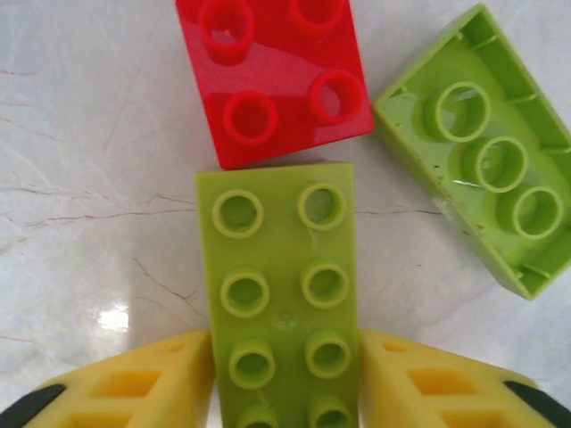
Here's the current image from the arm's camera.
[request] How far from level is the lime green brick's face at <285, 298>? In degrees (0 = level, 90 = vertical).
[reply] 3 degrees
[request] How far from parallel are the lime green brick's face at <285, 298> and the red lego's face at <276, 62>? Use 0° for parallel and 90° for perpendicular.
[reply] 4 degrees
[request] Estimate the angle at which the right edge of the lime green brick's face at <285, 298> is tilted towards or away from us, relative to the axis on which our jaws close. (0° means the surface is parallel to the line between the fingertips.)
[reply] 5 degrees away
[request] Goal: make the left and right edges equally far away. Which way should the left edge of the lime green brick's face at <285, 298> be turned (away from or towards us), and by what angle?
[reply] turn it 6 degrees away from us
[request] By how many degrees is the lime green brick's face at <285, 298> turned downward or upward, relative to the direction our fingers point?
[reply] 17 degrees up
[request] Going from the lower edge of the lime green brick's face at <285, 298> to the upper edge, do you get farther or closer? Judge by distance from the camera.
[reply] closer
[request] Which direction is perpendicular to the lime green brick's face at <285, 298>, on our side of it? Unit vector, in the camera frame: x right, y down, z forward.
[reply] (0.10, 0.15, -0.98)
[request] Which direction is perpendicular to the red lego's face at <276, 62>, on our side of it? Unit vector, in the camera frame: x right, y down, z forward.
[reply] (0.14, 0.20, -0.97)
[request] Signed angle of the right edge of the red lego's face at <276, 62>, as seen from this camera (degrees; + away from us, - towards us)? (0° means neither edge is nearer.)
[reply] 7
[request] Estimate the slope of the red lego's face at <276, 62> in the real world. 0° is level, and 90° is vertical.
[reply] 2 degrees
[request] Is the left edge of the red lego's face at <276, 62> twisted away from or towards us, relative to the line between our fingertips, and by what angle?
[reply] 7 degrees towards
